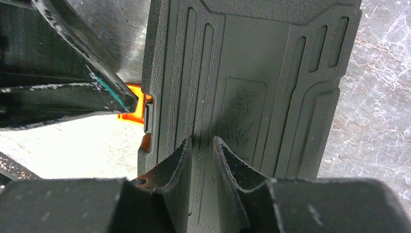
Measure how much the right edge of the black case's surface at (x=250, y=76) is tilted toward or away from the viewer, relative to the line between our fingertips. 0 deg
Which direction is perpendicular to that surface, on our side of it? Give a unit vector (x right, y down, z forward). x=0.00, y=0.22, z=-0.97
